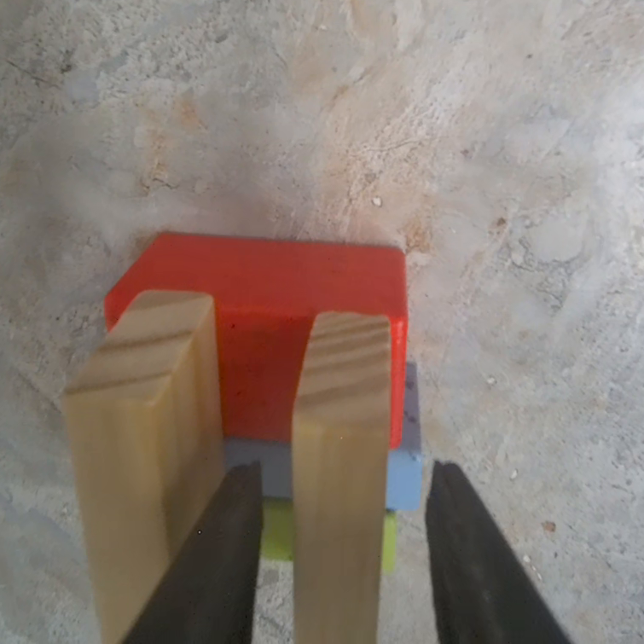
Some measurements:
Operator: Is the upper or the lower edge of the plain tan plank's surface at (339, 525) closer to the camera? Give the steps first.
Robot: Normal (right, down, forward): [-0.09, 0.53, -0.85]
Result: upper
